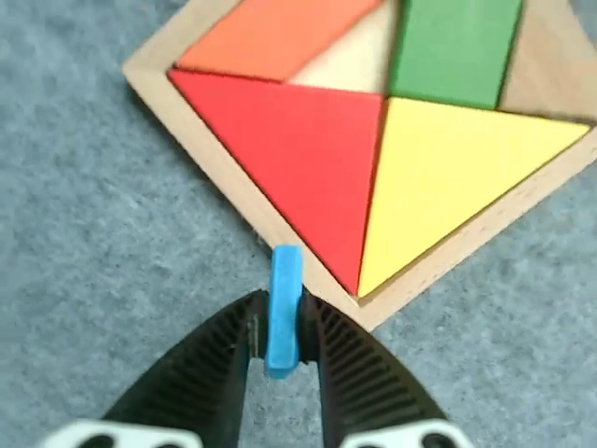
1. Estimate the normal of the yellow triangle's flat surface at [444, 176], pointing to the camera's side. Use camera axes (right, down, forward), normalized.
(0.02, 0.22, -0.97)
